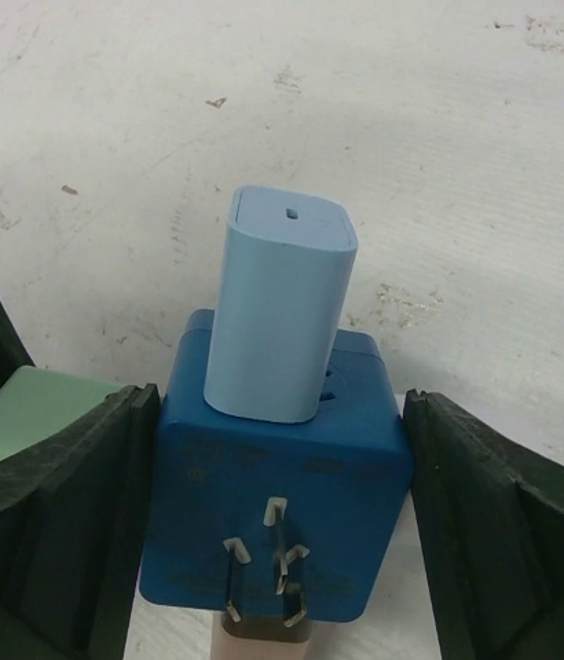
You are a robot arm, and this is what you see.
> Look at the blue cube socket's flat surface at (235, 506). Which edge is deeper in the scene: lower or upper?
lower
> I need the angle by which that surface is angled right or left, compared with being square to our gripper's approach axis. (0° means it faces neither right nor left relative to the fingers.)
right by 1 deg
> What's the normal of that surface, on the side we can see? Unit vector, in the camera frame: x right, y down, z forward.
(0.00, 0.39, -0.92)
